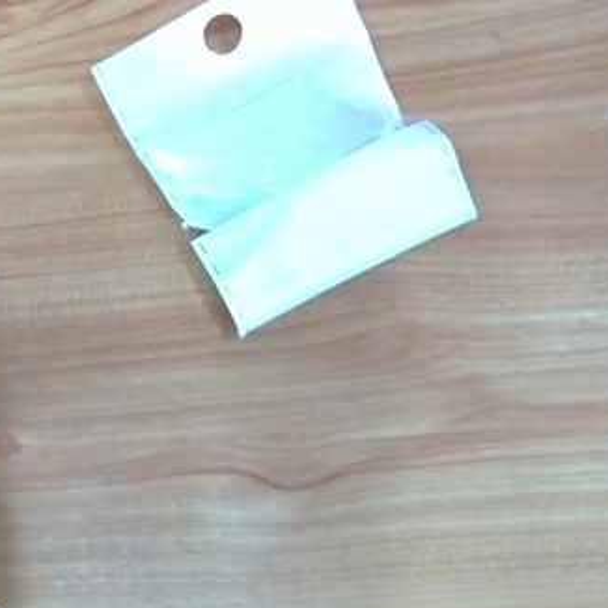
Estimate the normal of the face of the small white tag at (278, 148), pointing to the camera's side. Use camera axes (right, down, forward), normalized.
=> (0.31, -0.23, -0.92)
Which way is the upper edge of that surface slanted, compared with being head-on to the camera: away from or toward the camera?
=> away
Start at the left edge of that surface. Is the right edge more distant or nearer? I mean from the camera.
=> more distant
